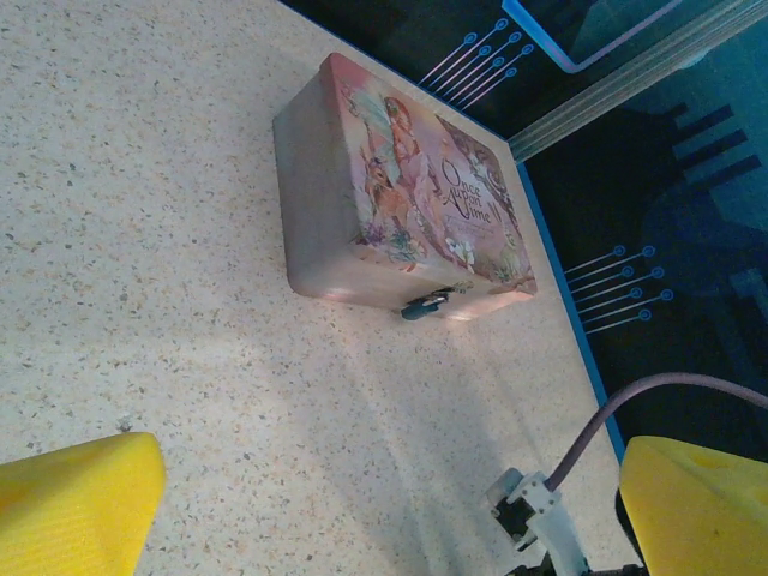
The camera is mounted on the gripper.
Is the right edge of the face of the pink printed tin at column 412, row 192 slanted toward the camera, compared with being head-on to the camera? no
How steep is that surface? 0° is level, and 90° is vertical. 0°
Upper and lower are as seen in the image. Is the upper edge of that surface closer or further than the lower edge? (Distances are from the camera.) further
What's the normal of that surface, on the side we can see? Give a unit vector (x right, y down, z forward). (0.70, -0.36, -0.62)
